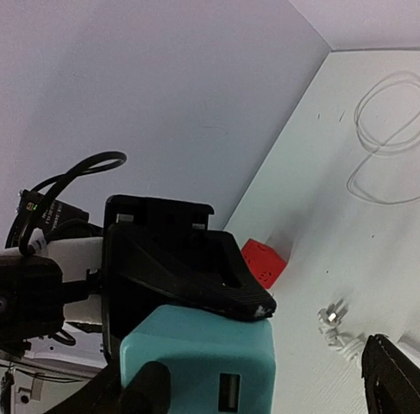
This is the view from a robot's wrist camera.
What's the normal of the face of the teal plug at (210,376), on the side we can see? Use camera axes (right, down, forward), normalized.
x=-0.16, y=-0.10, z=-0.98
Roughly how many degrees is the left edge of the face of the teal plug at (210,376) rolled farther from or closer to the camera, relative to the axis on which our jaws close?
0°.
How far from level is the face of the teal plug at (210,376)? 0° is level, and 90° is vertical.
50°.
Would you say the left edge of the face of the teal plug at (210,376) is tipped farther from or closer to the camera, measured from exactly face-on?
Farther.
